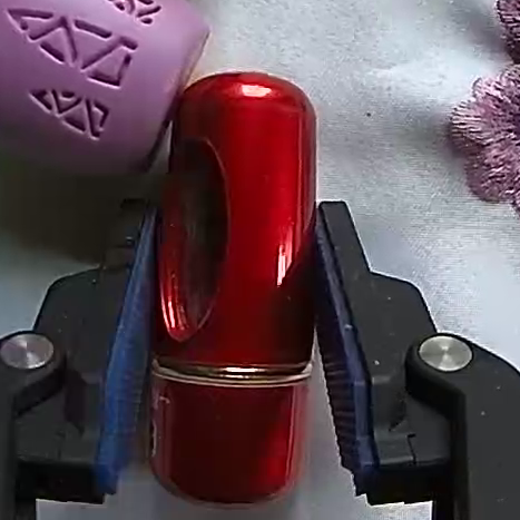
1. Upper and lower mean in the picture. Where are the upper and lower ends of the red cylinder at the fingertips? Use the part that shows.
248,72 and 218,503
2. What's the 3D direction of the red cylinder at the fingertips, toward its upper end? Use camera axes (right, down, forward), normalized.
[0.06, -1.00, 0.01]
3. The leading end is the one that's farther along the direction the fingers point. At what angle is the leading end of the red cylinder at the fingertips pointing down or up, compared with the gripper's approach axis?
56° up.
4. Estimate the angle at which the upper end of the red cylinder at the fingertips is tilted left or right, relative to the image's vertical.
4° right.
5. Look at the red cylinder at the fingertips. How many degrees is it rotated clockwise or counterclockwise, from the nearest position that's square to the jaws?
5° clockwise.
